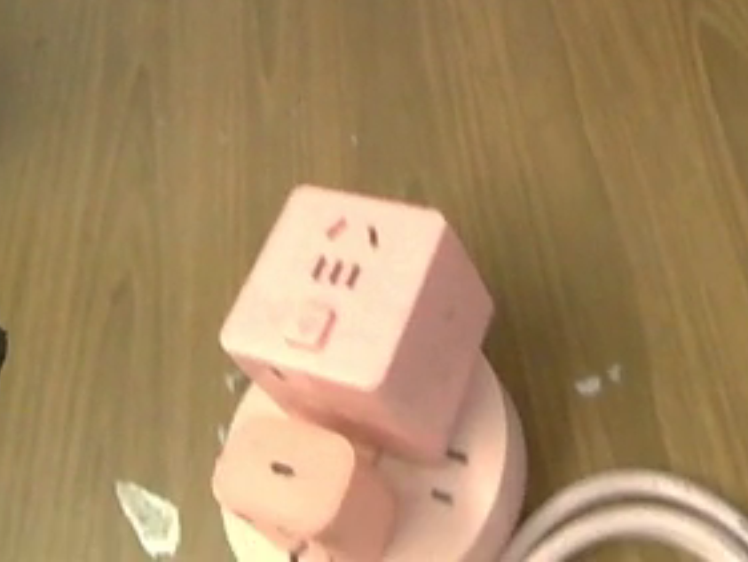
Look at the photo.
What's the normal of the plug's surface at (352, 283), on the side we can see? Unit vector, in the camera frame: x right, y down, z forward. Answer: x=-0.33, y=-0.47, z=-0.82
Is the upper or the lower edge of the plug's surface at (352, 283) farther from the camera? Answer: upper
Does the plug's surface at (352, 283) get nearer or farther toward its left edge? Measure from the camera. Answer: farther
